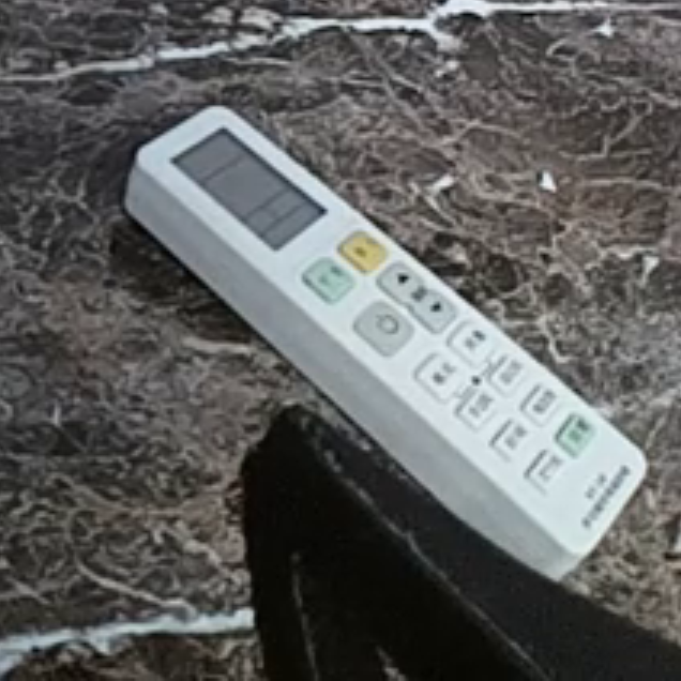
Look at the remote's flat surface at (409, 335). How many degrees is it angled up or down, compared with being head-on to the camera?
36 degrees up
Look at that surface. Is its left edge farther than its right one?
no
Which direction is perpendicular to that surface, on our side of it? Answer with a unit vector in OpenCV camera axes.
[0.29, -0.55, -0.78]
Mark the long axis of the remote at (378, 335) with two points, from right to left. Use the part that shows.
(598, 541) and (154, 133)
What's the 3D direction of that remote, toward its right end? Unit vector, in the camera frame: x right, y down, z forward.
[0.72, 0.66, -0.20]
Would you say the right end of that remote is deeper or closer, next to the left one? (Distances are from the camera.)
closer
